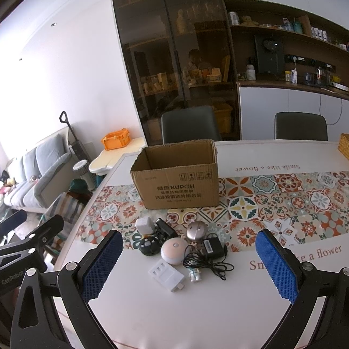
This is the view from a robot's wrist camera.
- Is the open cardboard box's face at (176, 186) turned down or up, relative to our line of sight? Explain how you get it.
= Normal (right, down, forward): (-0.14, 0.61, -0.78)
Result: Down
